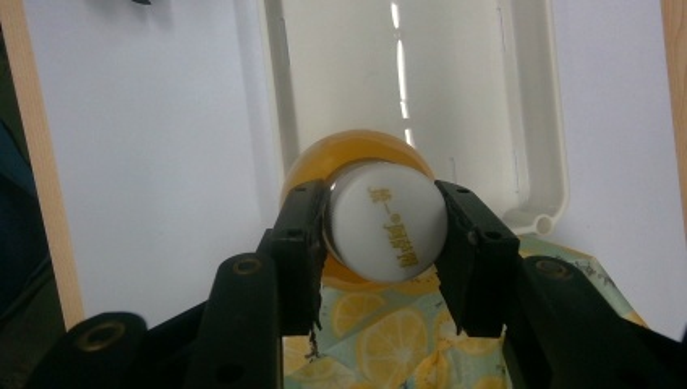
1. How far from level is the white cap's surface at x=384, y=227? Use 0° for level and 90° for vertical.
7 deg.
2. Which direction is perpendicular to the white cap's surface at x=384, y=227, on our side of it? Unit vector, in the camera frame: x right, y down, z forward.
x=0.07, y=-0.03, z=-1.00
